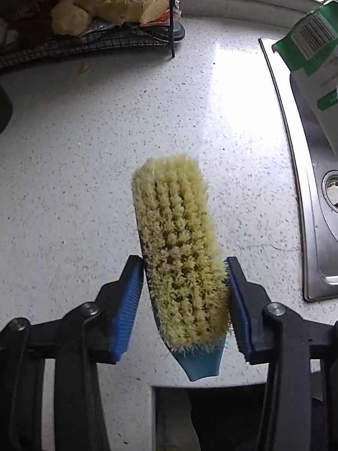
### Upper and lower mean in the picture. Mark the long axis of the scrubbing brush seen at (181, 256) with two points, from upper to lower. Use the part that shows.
(163, 155) and (200, 356)

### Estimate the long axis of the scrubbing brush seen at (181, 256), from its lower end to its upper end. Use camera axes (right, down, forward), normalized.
x=-0.16, y=-0.96, z=0.22

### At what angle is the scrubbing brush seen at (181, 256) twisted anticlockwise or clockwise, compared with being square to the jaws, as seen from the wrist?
12 degrees anticlockwise

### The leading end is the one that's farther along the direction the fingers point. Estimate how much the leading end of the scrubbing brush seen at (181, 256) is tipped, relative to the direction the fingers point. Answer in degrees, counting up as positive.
56

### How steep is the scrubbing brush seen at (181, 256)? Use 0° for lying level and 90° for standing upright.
1 degree

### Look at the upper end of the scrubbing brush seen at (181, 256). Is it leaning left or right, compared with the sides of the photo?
Left

